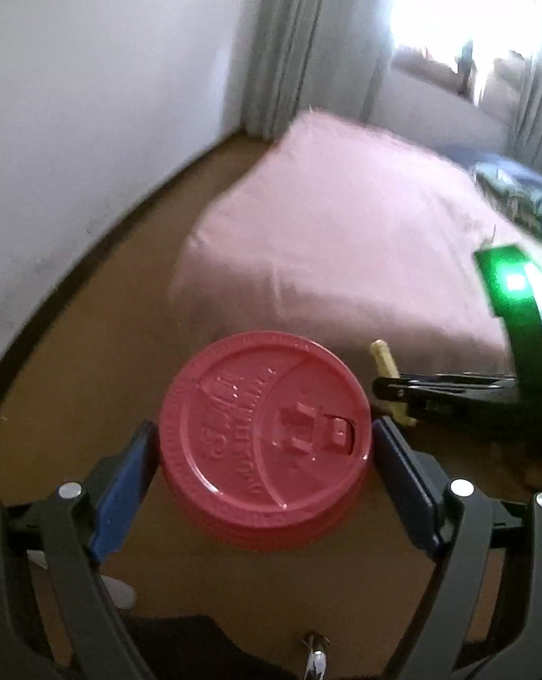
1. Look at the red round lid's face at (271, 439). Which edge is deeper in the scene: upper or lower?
upper
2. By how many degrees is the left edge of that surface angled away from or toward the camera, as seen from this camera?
toward by 2 deg
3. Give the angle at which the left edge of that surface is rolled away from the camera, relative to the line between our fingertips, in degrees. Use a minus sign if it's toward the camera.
0
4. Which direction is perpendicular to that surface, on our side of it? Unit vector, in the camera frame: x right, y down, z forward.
[0.03, -0.59, -0.81]
